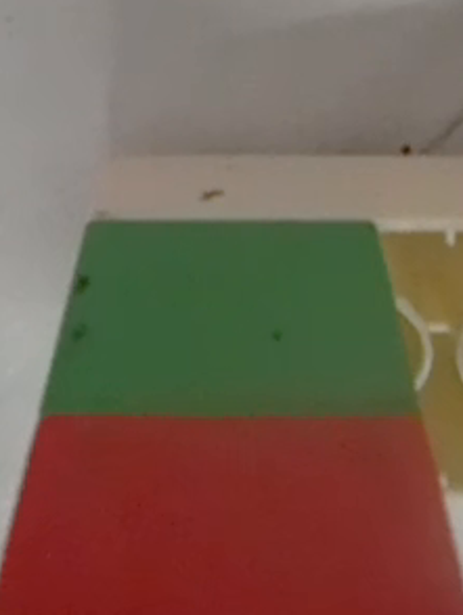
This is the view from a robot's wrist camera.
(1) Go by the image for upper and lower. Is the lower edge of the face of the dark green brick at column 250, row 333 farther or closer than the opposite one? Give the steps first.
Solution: Normal (right, down, forward): [0.01, -0.89, -0.46]
Result: closer
